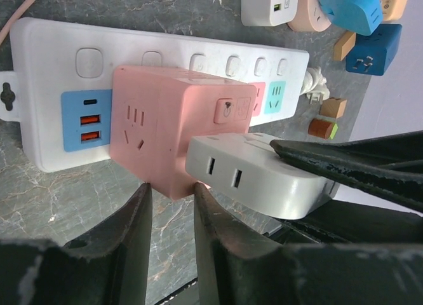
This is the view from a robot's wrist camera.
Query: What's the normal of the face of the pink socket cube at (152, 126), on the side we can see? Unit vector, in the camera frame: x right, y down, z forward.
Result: (-0.65, 0.11, -0.75)
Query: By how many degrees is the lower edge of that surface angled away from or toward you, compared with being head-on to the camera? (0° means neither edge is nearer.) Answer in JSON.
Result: {"direction": "away", "degrees": 5}
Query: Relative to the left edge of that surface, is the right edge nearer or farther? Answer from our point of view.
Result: Nearer.
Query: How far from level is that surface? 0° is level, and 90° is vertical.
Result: 89 degrees.
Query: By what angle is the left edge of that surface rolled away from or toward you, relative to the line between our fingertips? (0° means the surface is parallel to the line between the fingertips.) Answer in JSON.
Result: {"direction": "away", "degrees": 48}
